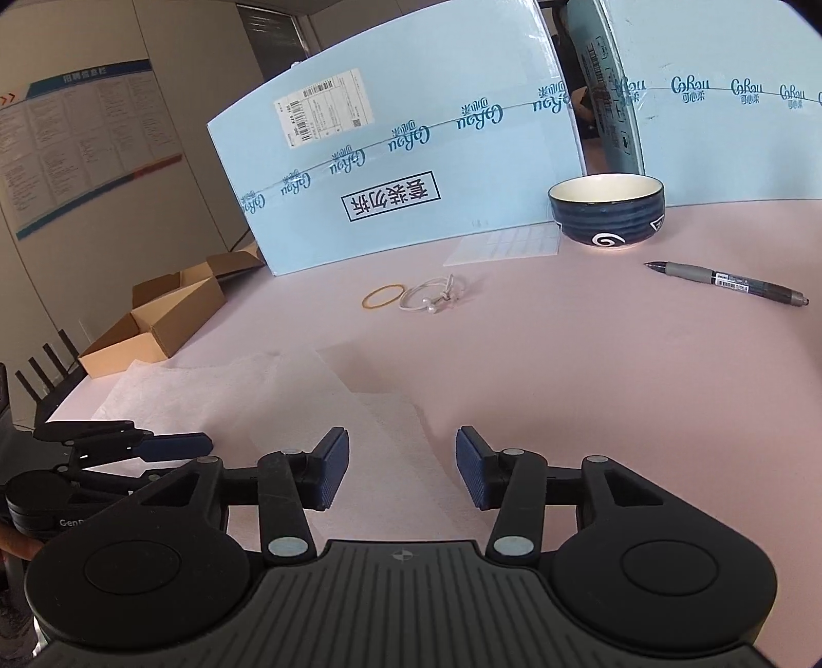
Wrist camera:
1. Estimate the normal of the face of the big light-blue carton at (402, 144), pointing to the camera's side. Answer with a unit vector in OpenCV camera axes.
[-0.30, 0.57, -0.76]
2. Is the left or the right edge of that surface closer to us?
right
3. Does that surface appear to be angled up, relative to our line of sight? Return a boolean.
false
